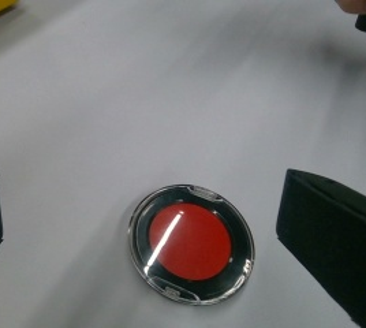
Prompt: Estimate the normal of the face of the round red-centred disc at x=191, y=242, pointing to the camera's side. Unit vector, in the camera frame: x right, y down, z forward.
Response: x=0.21, y=-0.56, z=-0.81

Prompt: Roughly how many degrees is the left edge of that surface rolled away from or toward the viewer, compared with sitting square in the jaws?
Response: 0 degrees

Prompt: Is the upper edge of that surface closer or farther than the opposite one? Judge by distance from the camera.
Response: Farther

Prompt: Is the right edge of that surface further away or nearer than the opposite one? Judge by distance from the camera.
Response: Further away

